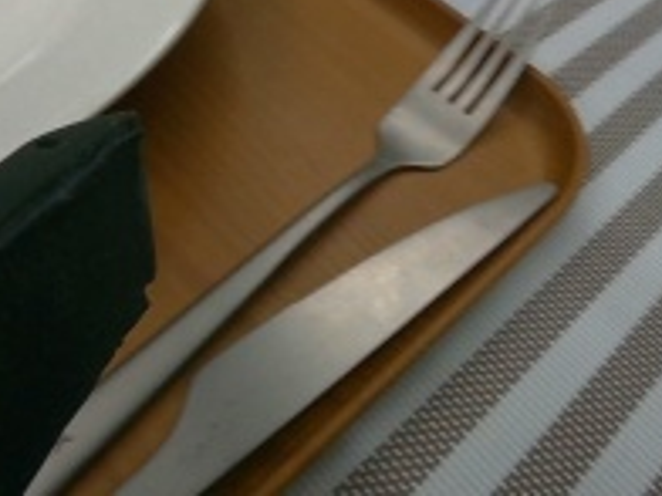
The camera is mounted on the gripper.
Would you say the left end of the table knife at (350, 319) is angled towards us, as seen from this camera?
Yes
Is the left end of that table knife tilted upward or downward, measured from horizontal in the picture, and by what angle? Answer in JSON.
{"direction": "down", "degrees": 36}
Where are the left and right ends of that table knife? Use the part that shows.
(119, 489) and (544, 176)
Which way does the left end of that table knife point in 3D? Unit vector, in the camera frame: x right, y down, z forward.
[-0.80, 0.51, -0.32]
